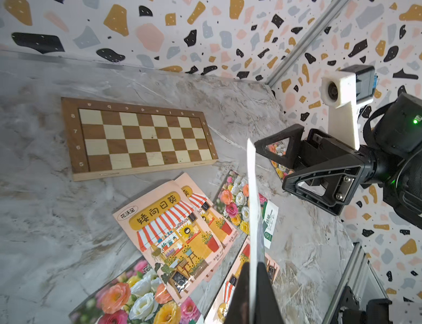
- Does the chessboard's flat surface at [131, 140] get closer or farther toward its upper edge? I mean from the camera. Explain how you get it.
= Normal (right, down, forward): (0.44, -0.42, -0.79)
Result: farther
